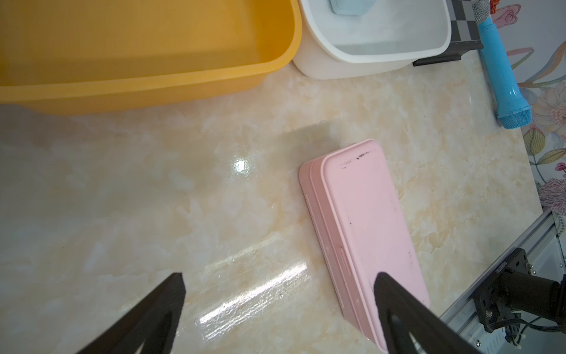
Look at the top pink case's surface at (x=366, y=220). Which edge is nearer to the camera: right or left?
left
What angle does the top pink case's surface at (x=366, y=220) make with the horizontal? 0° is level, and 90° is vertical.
1 degree
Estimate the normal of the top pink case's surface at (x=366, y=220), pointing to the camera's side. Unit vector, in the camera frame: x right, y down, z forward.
(0.38, -0.09, -0.92)
